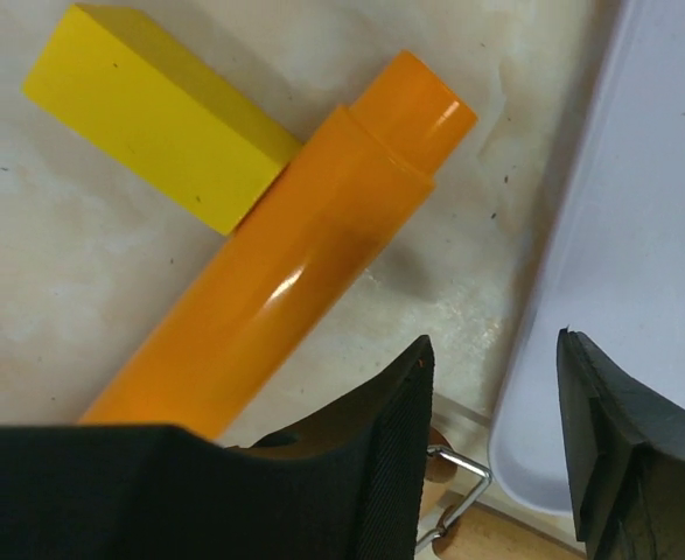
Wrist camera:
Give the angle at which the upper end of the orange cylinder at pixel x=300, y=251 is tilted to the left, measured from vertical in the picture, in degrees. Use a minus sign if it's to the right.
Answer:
-39
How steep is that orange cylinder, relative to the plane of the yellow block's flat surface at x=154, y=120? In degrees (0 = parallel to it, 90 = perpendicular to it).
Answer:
2°
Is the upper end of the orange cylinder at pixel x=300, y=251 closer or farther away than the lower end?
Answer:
closer
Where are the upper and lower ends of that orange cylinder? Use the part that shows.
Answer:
x=440, y=80 and x=136, y=452
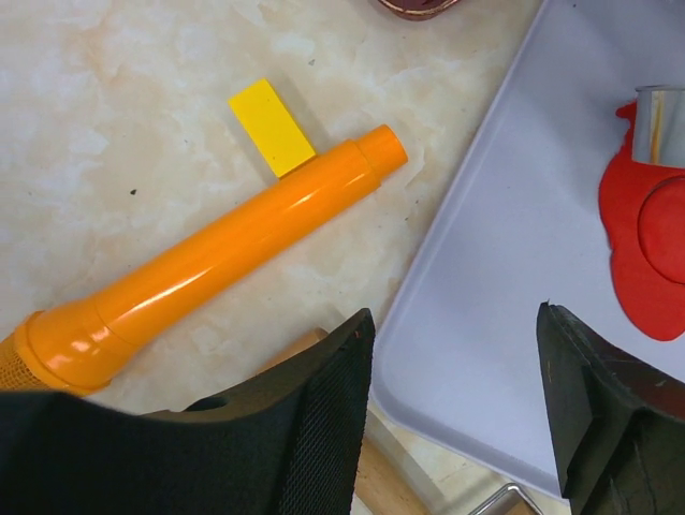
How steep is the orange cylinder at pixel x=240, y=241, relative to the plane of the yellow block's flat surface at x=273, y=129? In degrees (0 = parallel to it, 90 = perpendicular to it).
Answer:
4°
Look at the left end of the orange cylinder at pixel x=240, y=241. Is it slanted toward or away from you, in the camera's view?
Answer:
away from me
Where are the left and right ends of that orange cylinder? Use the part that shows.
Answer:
x=36, y=378 and x=396, y=137
